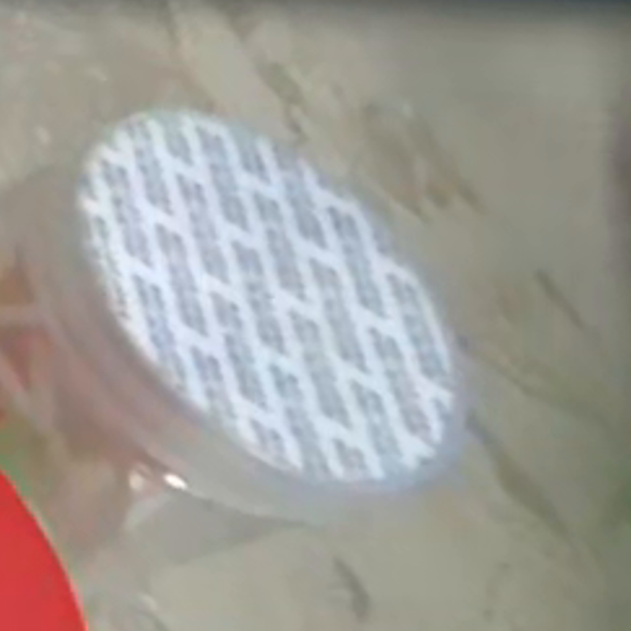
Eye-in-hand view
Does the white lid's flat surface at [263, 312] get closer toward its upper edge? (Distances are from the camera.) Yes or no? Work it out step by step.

Normal (right, down, forward): (0.61, -0.40, -0.69)
Result: no

